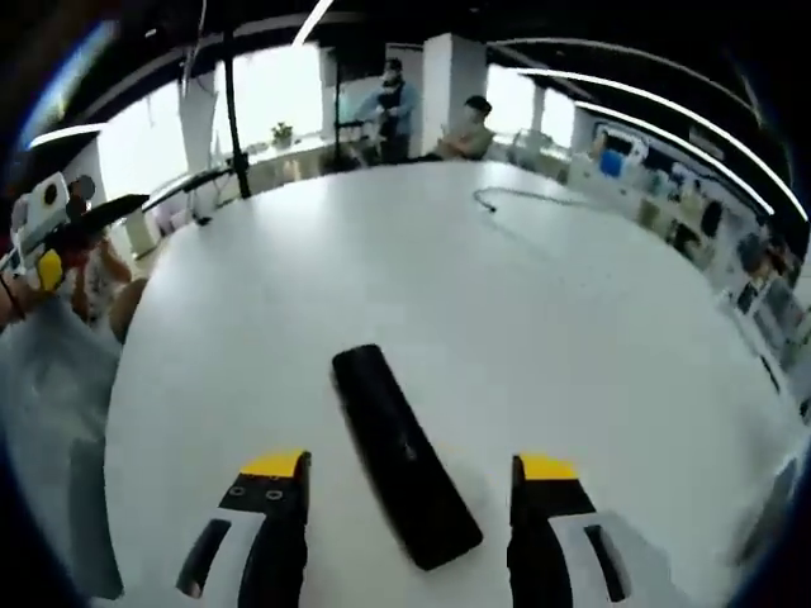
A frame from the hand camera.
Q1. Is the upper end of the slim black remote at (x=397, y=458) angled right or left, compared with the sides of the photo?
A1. Left

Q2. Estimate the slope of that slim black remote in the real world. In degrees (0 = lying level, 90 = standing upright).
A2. 1°

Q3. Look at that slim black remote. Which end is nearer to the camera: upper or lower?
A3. Lower

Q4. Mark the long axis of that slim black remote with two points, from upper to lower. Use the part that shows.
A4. (x=348, y=349) and (x=453, y=560)

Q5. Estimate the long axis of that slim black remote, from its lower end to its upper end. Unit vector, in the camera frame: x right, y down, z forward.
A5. [-0.42, -0.57, 0.70]

